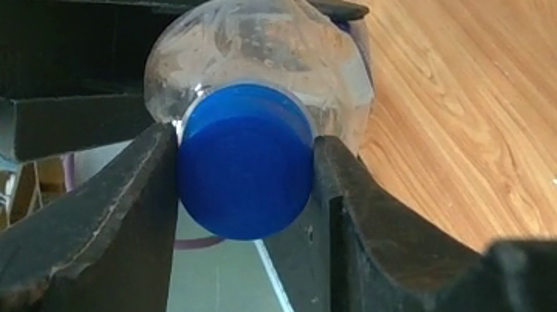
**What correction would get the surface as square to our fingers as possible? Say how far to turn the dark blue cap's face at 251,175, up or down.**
Turn it 43° down

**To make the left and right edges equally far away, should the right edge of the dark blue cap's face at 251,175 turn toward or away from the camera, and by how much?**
Turn it 1° toward the camera

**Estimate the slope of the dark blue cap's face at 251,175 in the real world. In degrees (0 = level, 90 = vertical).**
62°

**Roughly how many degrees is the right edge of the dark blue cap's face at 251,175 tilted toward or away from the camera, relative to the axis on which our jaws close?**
3° away from the camera

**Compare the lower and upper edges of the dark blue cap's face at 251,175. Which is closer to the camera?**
The upper edge

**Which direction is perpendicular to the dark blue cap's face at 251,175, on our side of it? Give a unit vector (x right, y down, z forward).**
x=0.06, y=0.27, z=-0.96

